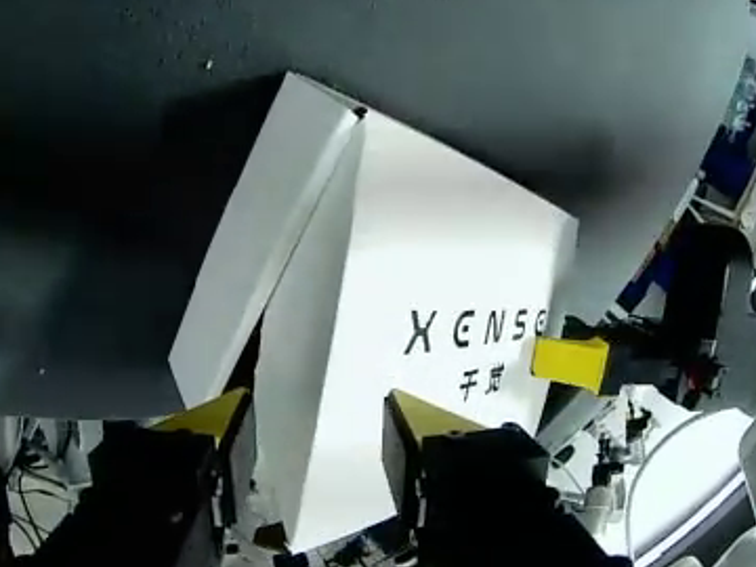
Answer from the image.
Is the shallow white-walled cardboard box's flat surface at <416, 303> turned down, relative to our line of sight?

yes

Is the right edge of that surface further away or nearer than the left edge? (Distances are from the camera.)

further away

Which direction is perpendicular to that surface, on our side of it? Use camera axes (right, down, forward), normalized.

x=0.71, y=0.21, z=-0.67

